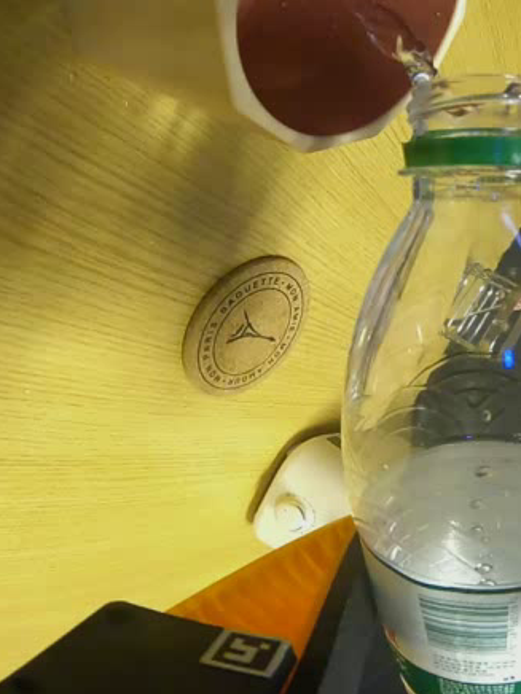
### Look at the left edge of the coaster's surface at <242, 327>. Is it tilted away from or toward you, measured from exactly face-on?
Toward me.

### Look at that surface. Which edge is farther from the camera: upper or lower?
The lower edge.

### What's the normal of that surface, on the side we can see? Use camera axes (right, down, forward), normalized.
x=0.67, y=0.43, z=-0.60

